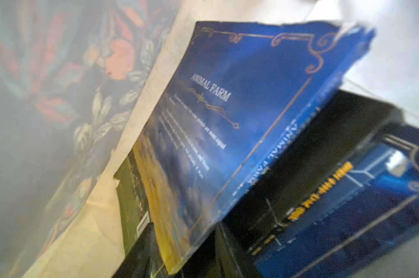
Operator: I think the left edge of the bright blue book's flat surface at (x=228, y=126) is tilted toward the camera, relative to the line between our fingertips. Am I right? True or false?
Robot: False
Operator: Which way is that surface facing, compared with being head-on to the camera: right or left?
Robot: Left
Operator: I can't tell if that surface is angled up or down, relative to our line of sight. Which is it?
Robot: Up
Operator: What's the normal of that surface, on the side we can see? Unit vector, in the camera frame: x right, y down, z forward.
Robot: [-0.64, -0.26, -0.72]
